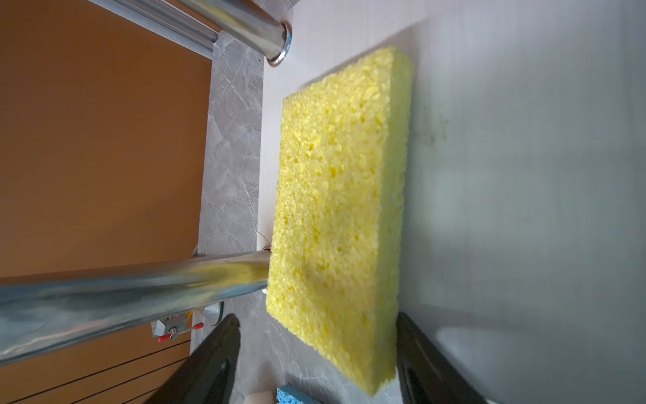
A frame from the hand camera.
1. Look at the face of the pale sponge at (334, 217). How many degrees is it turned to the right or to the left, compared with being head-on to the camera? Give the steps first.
Normal (right, down, forward): [-0.69, -0.05, -0.72]
Result: Left by 41°.
